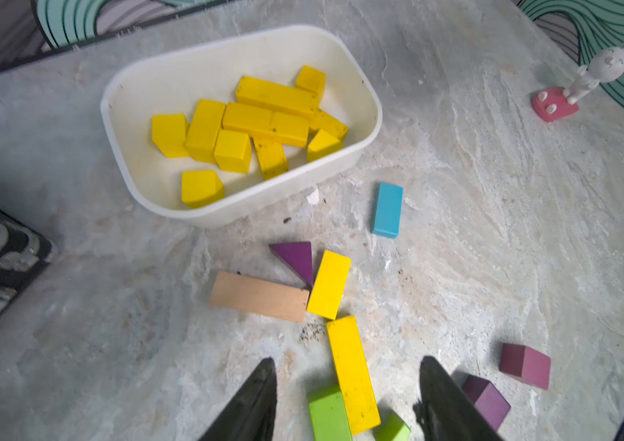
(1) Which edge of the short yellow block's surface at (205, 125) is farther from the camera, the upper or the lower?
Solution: The upper edge
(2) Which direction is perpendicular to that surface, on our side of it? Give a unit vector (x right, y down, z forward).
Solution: (0.02, -0.33, -0.94)
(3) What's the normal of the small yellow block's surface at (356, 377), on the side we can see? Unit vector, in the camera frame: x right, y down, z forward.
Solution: (0.02, -0.35, -0.94)
